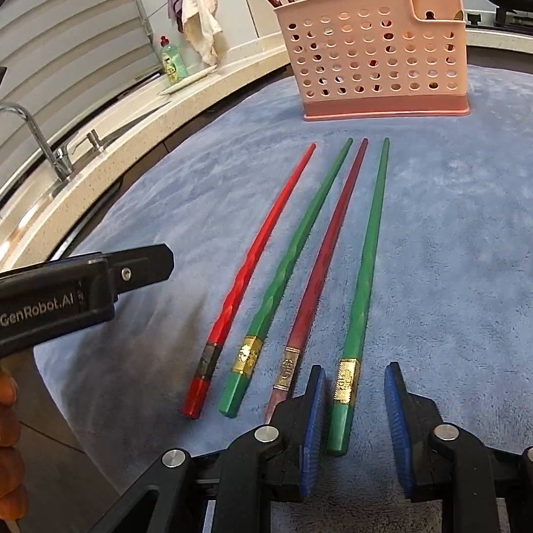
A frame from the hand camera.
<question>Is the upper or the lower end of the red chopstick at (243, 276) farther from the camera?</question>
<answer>upper</answer>
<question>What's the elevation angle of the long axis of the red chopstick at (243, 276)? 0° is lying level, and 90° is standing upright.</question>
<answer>1 degree</answer>
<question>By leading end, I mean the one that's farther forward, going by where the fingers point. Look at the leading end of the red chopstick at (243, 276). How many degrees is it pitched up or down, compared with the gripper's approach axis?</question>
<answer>up by 41 degrees</answer>
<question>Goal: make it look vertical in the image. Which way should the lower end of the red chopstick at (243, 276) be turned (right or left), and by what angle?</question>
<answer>turn it right by 25 degrees</answer>
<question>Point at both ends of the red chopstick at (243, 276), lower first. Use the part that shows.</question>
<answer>(189, 417) and (314, 143)</answer>
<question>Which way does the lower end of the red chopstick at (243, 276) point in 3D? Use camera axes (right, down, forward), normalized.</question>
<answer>[-0.33, 0.75, -0.57]</answer>
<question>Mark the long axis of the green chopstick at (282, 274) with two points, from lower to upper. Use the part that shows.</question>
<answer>(225, 415) and (351, 138)</answer>
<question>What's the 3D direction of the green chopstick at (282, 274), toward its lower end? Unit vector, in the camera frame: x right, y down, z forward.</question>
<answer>[-0.38, 0.74, -0.55]</answer>
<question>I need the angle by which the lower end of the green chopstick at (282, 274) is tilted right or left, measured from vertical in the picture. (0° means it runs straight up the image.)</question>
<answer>left by 25 degrees</answer>
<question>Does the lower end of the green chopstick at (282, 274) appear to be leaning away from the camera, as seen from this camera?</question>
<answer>no</answer>
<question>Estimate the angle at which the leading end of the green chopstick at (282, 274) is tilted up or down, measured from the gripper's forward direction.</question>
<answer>up by 40 degrees</answer>
